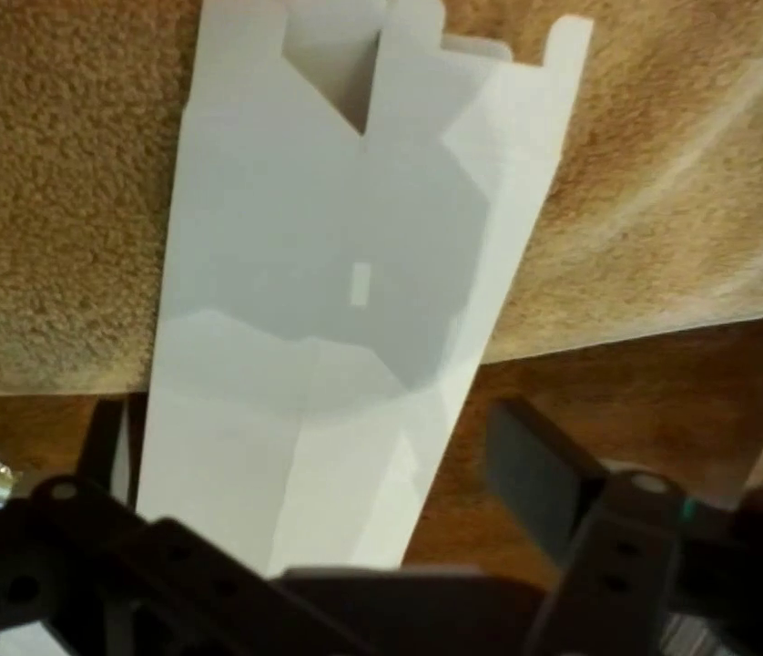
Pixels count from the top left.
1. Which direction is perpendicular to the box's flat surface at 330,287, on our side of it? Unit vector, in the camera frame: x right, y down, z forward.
x=0.46, y=0.44, z=-0.77
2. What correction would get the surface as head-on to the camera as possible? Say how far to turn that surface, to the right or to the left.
Turn it to the left by 26°
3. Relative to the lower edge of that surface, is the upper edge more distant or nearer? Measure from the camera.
Nearer
